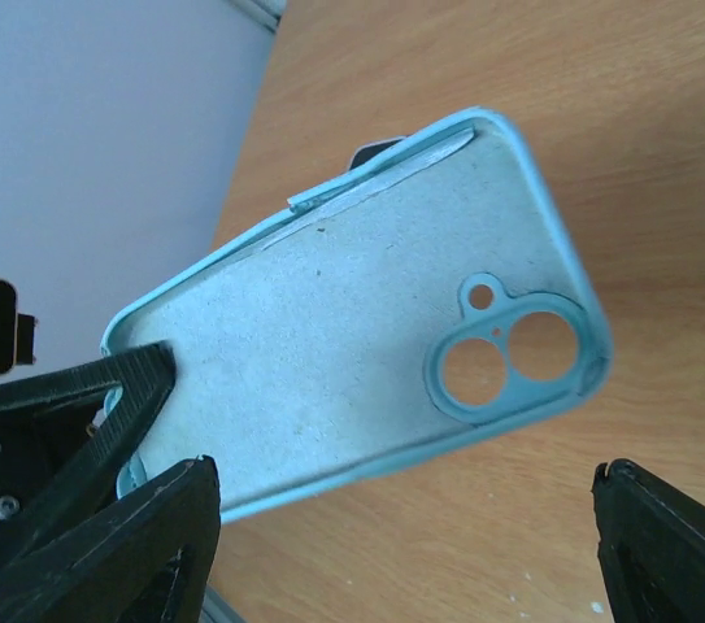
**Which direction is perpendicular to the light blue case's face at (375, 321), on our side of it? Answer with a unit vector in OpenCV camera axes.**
[-0.54, -0.03, -0.84]

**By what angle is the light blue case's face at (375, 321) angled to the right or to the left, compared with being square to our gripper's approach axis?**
29 degrees left

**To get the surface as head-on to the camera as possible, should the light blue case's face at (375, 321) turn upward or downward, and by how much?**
turn it 1 degree down

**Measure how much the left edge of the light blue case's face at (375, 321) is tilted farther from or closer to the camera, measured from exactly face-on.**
30 degrees farther

